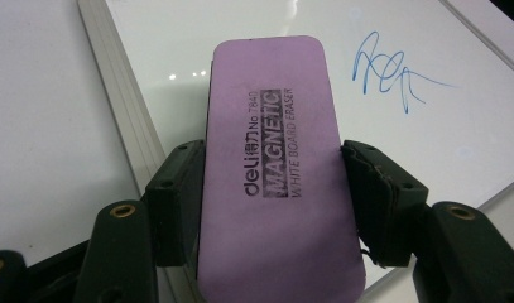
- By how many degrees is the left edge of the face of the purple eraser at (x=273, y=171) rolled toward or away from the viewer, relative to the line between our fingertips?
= 1 degree away from the viewer
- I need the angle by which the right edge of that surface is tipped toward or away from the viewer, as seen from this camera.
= 5 degrees away from the viewer
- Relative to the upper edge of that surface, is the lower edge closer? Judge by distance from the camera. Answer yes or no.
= yes
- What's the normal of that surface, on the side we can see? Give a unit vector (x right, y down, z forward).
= x=0.02, y=-0.47, z=-0.88
